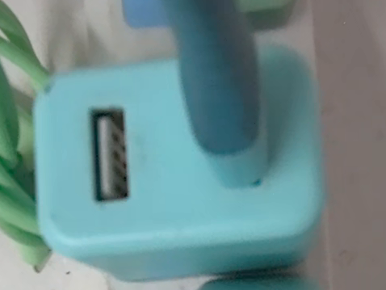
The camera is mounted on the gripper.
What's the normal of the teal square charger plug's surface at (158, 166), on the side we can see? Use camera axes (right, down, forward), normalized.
x=-0.14, y=-0.27, z=-0.95

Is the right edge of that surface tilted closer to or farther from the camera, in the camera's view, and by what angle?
closer to the camera by 12°

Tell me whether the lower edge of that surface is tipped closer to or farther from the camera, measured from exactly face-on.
closer to the camera

